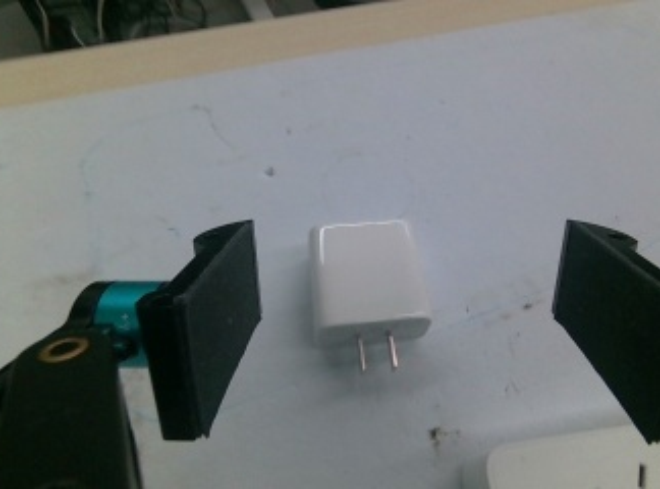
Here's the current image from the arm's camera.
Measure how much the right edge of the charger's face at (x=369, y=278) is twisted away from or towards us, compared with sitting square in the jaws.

5° away from us.

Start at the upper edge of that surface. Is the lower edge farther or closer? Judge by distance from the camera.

Closer.

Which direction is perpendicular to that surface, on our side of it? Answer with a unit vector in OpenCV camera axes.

x=0.02, y=-0.58, z=-0.81

